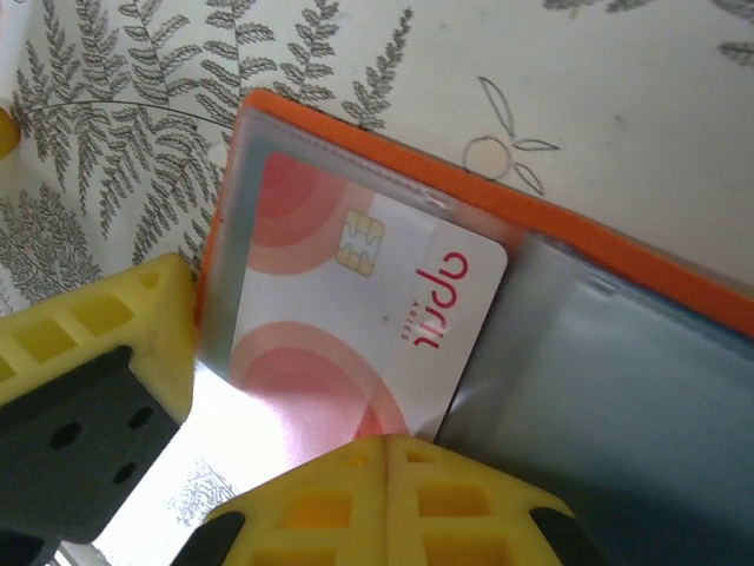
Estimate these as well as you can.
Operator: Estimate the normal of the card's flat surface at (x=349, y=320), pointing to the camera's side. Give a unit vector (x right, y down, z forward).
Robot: x=-0.52, y=0.20, z=-0.83
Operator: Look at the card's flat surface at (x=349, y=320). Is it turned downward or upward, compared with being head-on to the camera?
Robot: down
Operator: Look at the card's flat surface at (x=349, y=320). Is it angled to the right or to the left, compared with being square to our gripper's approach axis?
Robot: left
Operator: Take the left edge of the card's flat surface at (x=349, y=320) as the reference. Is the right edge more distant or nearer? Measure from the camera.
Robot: nearer
